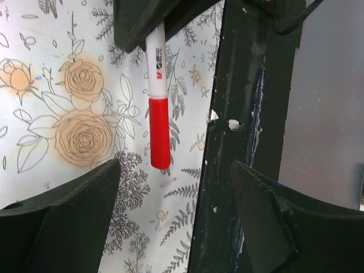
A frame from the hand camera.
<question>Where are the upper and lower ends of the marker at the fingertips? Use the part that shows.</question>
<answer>column 156, row 22 and column 160, row 169</answer>
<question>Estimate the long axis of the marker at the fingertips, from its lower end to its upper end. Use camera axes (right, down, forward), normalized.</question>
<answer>[0.00, -0.95, -0.31]</answer>
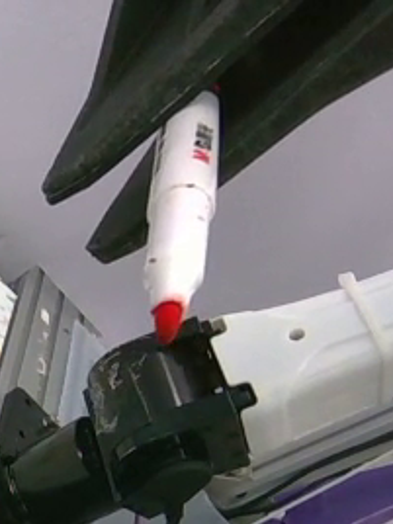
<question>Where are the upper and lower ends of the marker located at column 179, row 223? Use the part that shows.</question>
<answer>column 193, row 93 and column 165, row 343</answer>
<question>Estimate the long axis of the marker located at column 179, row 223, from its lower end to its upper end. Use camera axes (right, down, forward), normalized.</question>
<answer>[0.01, -0.55, 0.84]</answer>
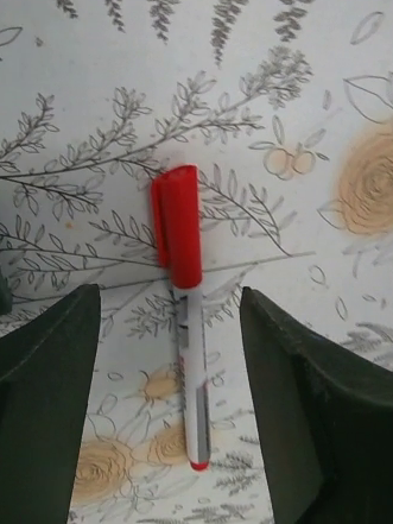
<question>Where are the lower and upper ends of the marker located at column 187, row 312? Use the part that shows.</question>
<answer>column 205, row 469 and column 170, row 167</answer>
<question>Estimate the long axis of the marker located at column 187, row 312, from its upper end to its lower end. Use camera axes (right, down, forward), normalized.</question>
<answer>[0.08, 0.81, 0.59]</answer>
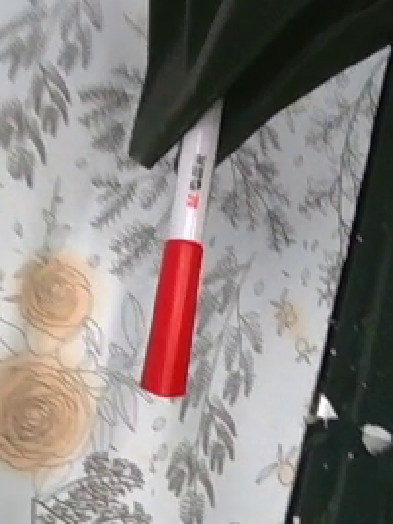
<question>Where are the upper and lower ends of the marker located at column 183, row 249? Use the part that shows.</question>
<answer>column 204, row 102 and column 162, row 396</answer>
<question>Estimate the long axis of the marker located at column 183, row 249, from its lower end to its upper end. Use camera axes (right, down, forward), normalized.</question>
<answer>[0.14, -0.98, 0.17]</answer>
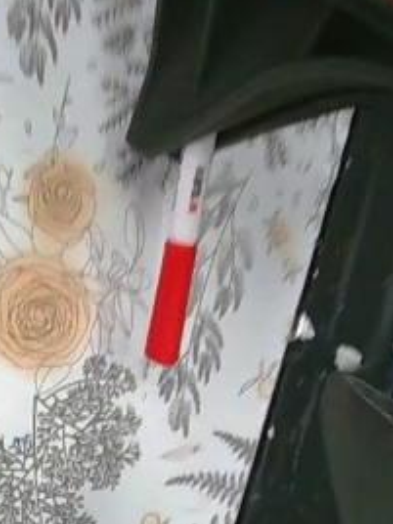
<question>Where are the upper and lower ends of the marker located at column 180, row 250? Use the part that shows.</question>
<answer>column 200, row 133 and column 160, row 365</answer>
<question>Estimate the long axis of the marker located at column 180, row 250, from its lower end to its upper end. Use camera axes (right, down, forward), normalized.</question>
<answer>[0.17, -0.97, -0.15]</answer>
